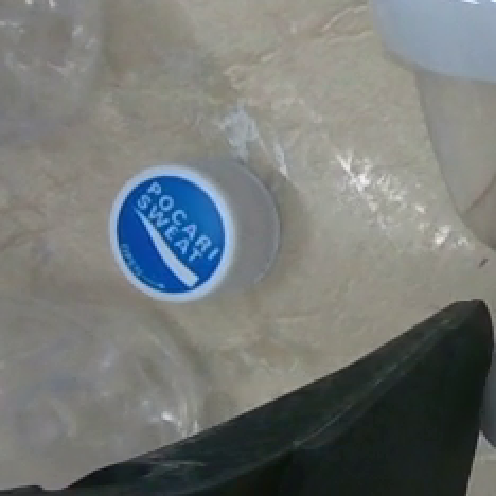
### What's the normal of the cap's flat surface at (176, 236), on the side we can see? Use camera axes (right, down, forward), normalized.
[-0.55, 0.12, -0.83]

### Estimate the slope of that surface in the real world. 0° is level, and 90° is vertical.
1°

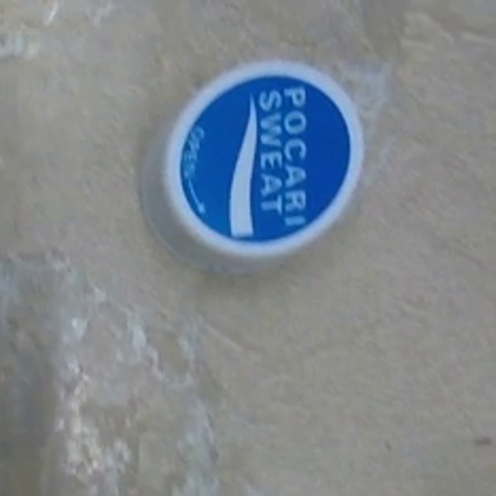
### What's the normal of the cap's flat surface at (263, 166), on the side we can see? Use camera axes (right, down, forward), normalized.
[0.28, -0.10, -0.95]

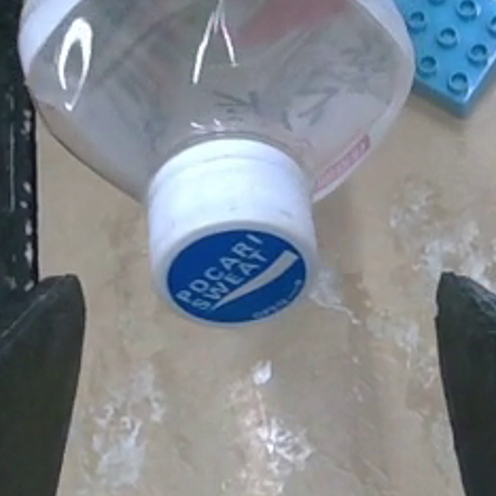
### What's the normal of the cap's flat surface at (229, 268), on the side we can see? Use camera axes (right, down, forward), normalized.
[0.08, 0.71, -0.70]

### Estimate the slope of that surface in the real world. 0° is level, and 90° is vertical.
60°

